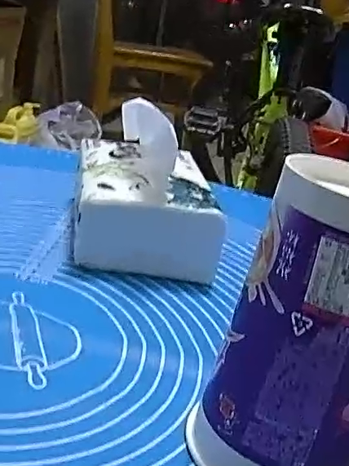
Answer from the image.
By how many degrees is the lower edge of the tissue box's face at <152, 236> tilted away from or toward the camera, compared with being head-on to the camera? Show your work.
Normal (right, down, forward): [0.12, 0.35, -0.93]
Result: 21° away

